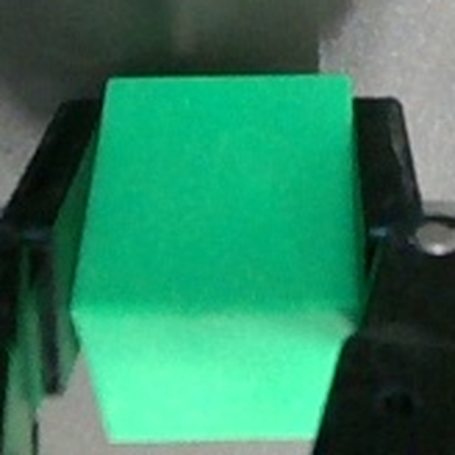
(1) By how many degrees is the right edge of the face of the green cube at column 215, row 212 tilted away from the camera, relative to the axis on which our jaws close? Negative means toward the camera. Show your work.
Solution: Normal (right, down, forward): (-0.04, -0.52, -0.85)
Line between the fingertips: (1.00, 0.00, -0.07)
Result: 2
